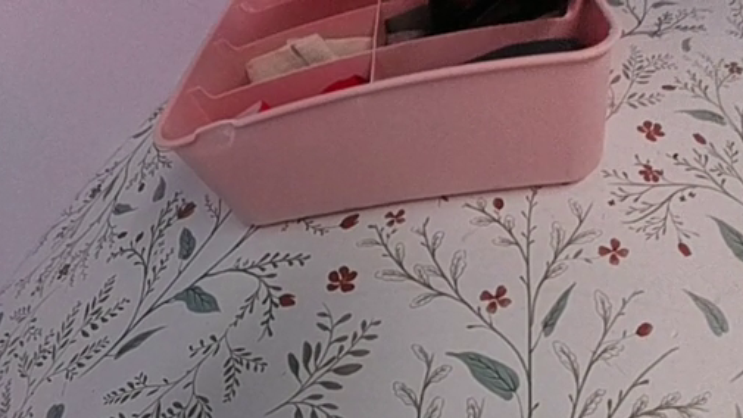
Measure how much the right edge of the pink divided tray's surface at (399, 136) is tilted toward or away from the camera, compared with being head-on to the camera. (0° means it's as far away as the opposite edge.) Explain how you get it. Normal (right, down, forward): (-0.05, 0.81, -0.59)
Result: toward by 1°
